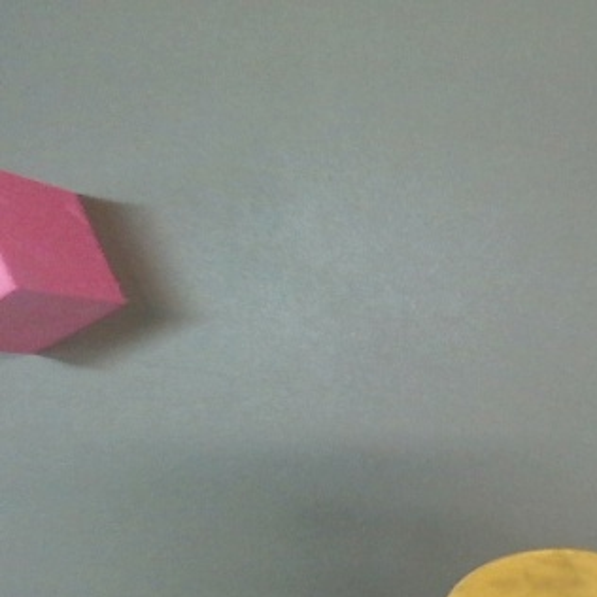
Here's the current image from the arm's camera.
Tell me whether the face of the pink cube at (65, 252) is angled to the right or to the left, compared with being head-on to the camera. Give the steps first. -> Normal (right, down, forward): [0.81, -0.43, -0.39]
Result: To the right.
